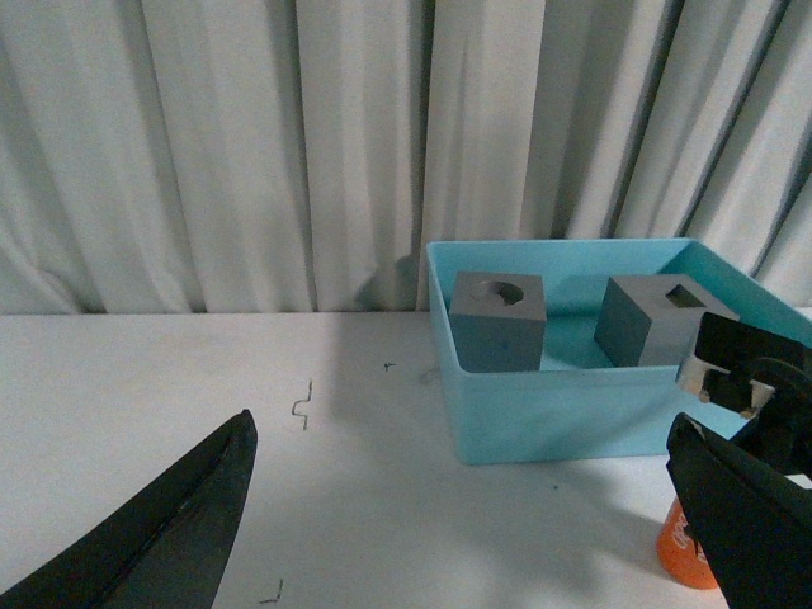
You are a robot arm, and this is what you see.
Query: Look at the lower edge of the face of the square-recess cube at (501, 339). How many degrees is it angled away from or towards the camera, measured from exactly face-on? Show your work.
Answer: Normal (right, down, forward): (-0.13, 0.50, -0.86)
Result: away from the camera by 34 deg
